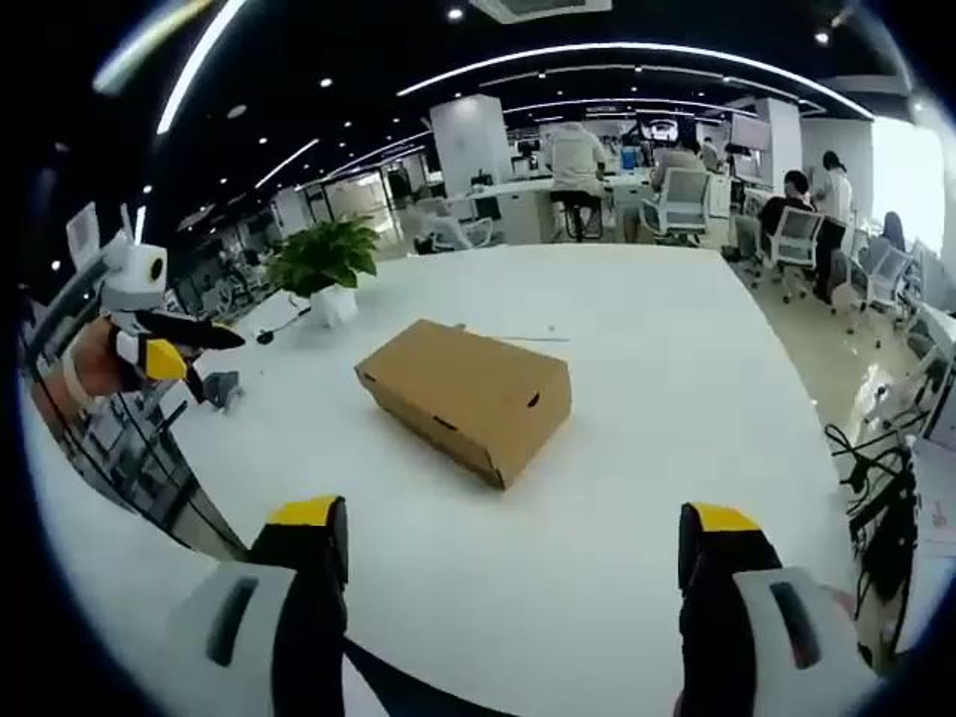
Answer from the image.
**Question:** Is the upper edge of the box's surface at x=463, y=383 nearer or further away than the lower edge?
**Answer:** further away

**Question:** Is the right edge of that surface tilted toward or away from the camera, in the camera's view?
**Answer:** toward

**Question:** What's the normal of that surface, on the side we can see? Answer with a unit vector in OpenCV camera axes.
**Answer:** (-0.23, -0.80, -0.56)

